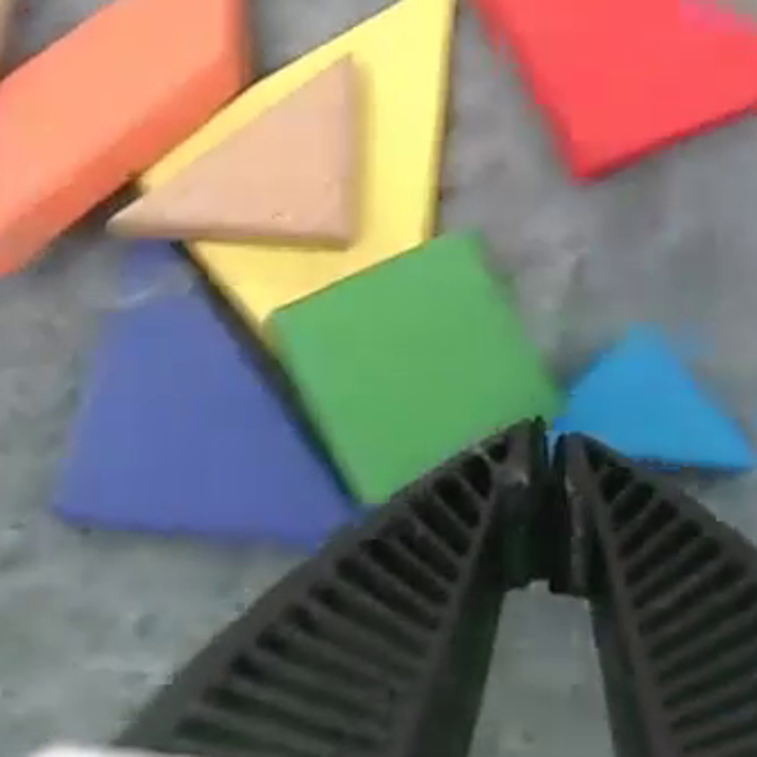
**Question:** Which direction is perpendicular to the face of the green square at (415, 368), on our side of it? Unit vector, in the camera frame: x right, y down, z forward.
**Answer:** [0.14, -0.12, -0.98]

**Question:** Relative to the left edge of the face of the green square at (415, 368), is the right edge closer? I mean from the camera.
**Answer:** no

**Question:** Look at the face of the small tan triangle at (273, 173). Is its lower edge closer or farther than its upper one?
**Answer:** closer

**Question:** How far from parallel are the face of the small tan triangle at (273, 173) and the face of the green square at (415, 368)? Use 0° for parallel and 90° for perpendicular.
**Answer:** 4°

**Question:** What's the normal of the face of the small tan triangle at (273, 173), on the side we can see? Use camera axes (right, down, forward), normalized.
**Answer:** [0.11, -0.17, -0.98]

